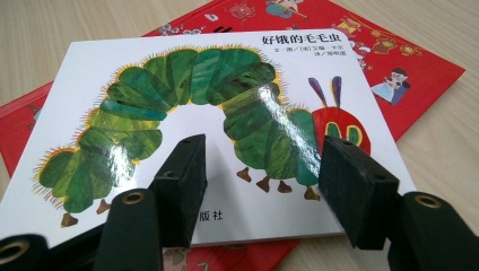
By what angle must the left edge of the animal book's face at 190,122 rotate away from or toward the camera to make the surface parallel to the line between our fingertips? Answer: Turn it toward the camera by 1°.
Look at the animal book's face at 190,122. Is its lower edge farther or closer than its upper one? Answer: Closer.
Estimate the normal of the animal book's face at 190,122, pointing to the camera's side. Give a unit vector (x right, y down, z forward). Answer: x=0.00, y=-0.50, z=-0.86
